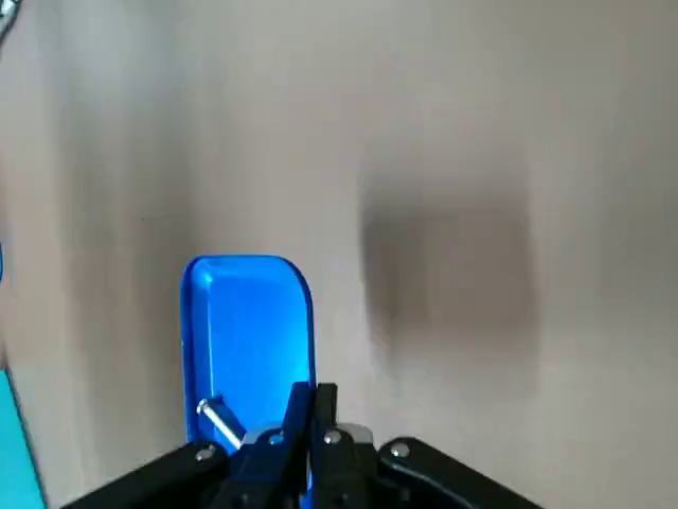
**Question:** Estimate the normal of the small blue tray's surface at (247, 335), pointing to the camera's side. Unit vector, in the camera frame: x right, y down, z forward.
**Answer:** (-0.39, 0.08, -0.92)

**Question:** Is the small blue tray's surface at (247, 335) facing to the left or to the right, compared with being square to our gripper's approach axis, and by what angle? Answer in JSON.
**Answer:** {"direction": "left", "degrees": 22}

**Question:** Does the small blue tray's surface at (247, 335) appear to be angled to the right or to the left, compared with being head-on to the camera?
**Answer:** left

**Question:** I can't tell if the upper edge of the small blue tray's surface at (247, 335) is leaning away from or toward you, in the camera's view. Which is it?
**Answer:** toward

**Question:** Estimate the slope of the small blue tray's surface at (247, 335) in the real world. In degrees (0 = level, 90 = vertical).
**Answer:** 15°

